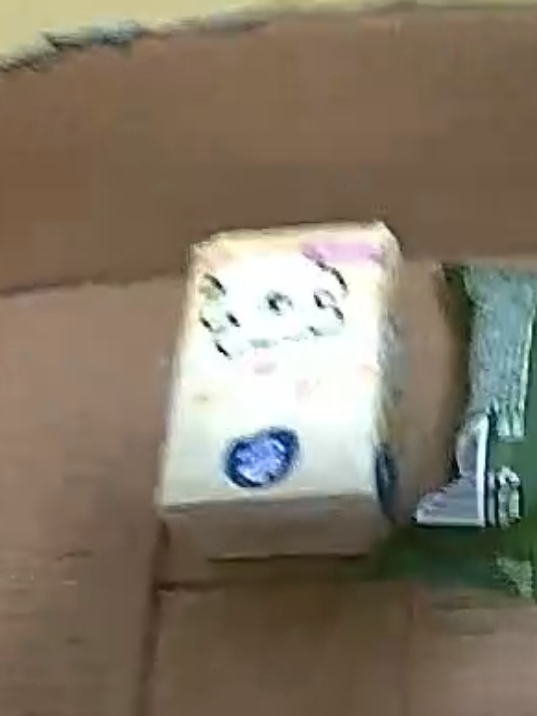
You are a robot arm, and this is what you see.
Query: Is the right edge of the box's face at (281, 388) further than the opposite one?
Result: Nope
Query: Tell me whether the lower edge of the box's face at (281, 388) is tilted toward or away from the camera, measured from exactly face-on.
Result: Toward
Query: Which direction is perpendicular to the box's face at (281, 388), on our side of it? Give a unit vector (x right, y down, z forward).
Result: [-0.20, -0.55, -0.81]
